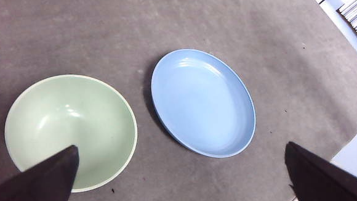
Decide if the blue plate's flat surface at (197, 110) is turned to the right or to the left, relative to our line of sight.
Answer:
Right.
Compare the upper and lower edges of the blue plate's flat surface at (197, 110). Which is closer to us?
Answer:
Lower.
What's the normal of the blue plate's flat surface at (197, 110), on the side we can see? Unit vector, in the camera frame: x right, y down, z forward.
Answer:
(0.44, -0.47, -0.76)
